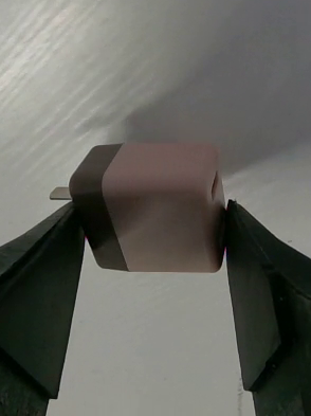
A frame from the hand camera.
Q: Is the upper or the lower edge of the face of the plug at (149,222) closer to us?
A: Upper.
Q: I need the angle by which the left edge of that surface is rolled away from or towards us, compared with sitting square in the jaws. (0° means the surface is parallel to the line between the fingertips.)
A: 8 degrees away.
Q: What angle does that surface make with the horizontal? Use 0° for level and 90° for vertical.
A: 5 degrees.
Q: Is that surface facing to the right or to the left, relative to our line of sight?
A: Left.
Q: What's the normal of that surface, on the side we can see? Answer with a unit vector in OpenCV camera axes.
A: (-0.18, 0.65, -0.74)
